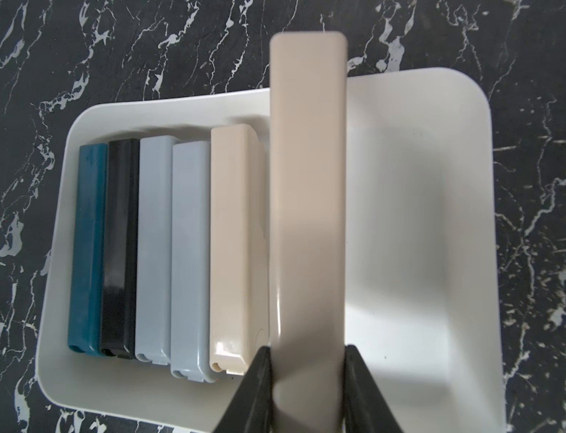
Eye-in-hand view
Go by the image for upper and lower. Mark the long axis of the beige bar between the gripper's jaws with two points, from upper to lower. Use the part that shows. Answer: (307, 31) and (308, 432)
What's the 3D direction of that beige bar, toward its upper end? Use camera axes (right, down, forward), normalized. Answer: [0.00, -1.00, 0.03]
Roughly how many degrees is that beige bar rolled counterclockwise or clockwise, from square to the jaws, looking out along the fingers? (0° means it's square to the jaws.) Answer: Counterclockwise by 1 degree.
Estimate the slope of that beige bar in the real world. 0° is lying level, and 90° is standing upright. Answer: 6 degrees.
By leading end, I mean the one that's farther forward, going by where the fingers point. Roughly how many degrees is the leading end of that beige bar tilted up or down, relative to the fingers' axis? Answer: Up by 62 degrees.
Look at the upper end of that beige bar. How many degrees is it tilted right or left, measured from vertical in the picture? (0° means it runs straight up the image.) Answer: 0 degrees.
